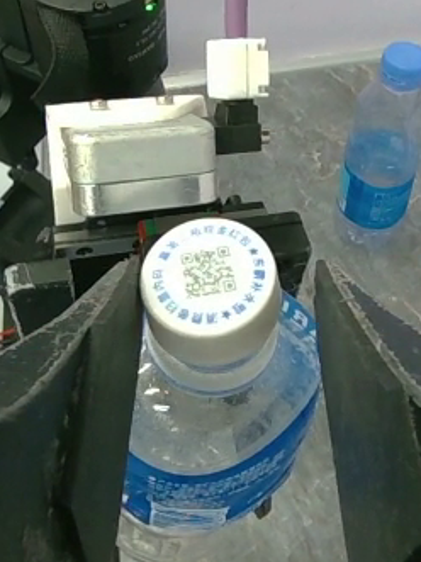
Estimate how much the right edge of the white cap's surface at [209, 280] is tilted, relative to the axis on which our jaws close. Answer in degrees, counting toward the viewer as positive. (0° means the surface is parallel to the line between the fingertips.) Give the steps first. Normal (right, down, forward): [-0.09, -0.48, -0.87]
Line between the fingertips: [1.00, 0.00, -0.04]
Result: 3
